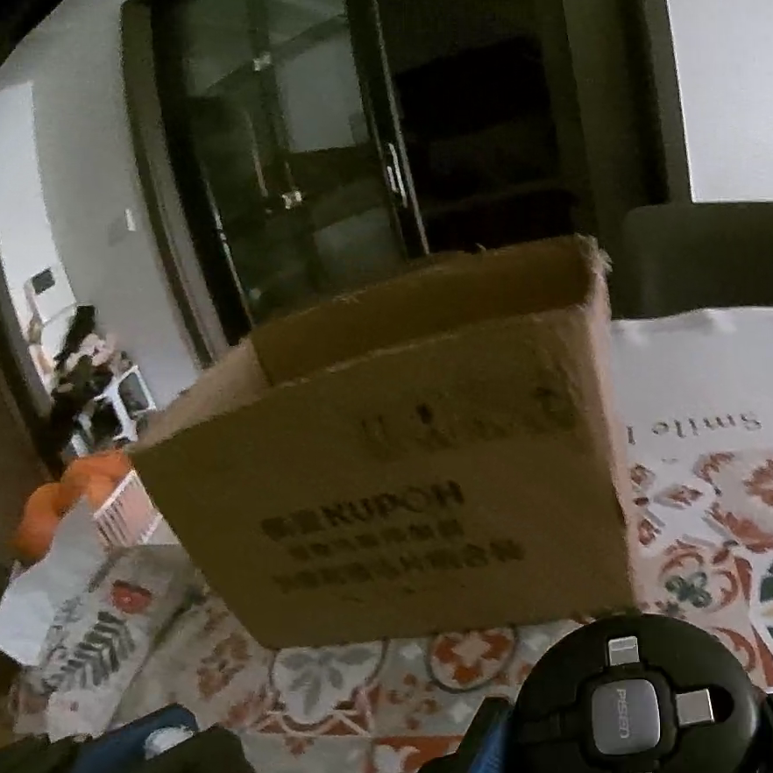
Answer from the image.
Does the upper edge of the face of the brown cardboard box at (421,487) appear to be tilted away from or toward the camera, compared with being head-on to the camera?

Toward.

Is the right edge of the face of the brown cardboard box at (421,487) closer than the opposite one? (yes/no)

Yes.

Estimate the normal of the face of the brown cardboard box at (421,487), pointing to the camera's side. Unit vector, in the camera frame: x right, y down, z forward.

[-0.29, 0.46, -0.84]

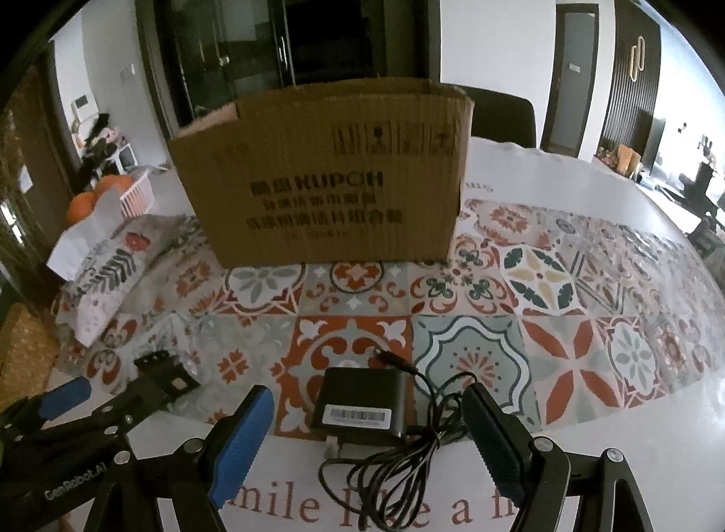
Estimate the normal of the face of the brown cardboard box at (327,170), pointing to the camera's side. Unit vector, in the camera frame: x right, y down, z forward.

[-0.05, 0.71, -0.70]

